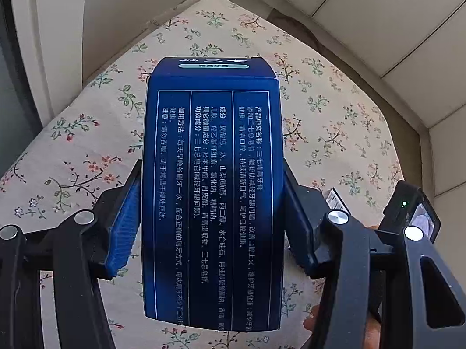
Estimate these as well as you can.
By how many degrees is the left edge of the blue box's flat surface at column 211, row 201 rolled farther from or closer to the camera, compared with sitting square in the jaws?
farther from the camera by 3 deg
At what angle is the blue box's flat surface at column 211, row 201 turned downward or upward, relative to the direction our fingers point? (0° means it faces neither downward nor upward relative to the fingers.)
upward by 32 deg
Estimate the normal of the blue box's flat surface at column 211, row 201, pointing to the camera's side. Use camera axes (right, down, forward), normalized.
x=0.04, y=-0.01, z=-1.00
